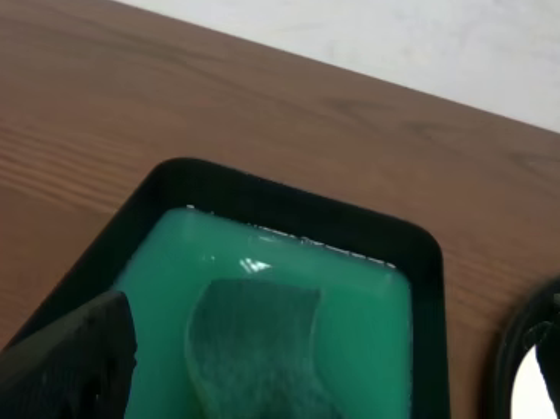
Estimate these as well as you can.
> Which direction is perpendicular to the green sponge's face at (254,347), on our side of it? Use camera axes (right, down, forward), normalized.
(0.18, -0.72, -0.66)
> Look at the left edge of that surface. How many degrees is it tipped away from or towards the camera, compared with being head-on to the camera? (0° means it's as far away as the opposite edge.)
10° towards
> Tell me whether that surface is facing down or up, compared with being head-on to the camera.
Up
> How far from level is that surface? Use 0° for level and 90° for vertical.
1°
